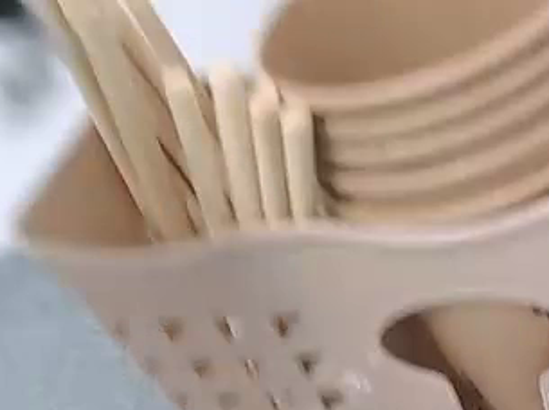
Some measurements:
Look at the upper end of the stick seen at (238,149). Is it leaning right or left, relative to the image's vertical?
Left.
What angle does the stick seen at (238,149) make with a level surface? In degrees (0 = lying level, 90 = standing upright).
72°.
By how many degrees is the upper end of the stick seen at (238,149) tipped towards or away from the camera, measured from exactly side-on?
Towards by 33°.
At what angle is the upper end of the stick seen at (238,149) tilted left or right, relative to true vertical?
Right by 17°.
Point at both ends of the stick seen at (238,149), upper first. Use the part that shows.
(224,65) and (250,227)
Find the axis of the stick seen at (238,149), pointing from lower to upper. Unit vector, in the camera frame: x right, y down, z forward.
(-0.08, -0.81, -0.59)
